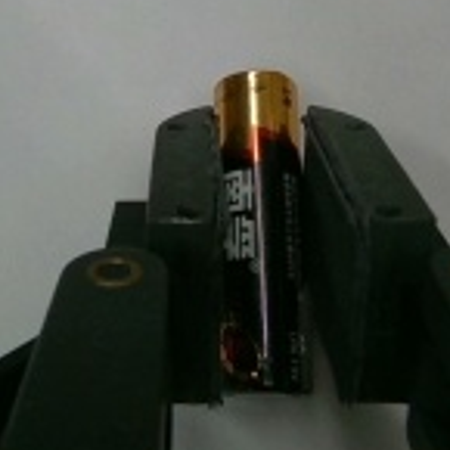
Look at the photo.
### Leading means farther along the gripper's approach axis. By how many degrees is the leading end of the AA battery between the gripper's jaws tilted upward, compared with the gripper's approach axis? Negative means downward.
48

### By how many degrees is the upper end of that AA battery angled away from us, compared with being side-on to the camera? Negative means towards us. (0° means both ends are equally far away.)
17

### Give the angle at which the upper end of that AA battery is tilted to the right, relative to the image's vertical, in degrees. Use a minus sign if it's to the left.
-1

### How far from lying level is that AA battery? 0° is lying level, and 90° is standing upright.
1°.

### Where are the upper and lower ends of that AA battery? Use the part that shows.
(257,72) and (263,392)

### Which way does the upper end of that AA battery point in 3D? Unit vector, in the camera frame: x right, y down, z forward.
x=0.00, y=-0.96, z=0.27

